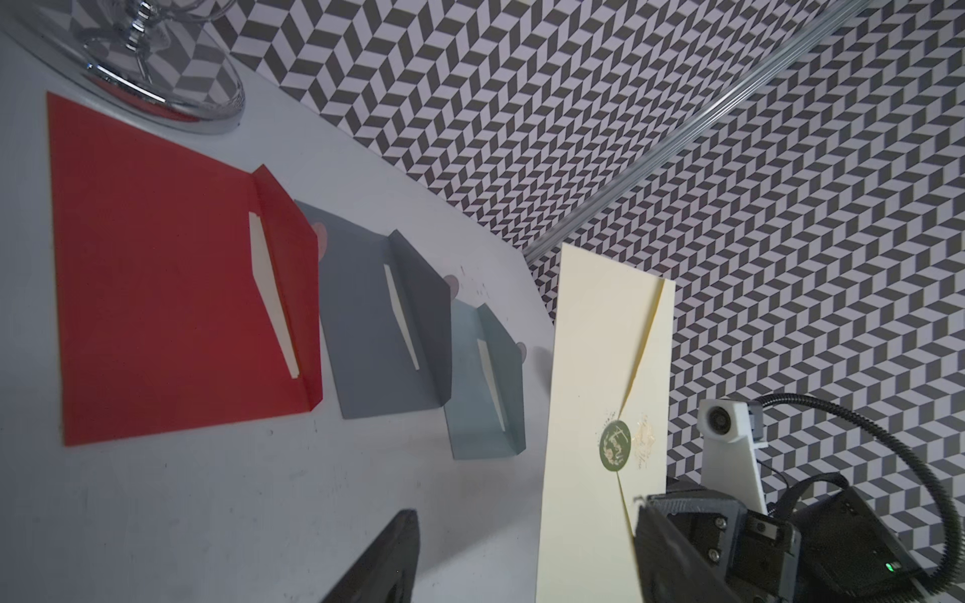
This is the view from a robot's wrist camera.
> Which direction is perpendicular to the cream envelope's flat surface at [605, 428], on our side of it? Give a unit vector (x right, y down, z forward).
[0.37, -0.10, -0.92]
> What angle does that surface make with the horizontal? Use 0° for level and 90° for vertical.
44 degrees
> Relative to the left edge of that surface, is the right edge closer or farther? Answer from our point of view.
farther
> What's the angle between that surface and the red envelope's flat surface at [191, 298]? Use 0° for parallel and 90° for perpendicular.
44 degrees
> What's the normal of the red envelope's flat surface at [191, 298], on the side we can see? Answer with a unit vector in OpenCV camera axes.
[0.73, -0.52, -0.43]
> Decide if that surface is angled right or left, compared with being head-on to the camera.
right
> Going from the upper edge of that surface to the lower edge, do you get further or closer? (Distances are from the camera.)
closer
